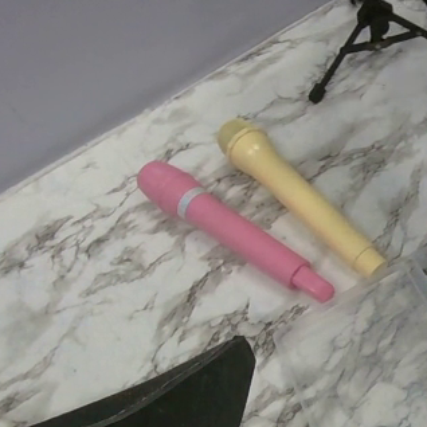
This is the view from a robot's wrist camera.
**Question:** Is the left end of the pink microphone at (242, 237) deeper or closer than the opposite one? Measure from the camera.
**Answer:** deeper

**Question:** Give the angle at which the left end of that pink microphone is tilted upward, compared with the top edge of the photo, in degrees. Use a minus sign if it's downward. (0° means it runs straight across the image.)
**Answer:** 34

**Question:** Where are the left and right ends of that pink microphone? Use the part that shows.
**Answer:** (141, 169) and (331, 297)

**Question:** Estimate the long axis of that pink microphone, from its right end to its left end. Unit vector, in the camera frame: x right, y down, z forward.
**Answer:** (-0.68, -0.48, 0.55)

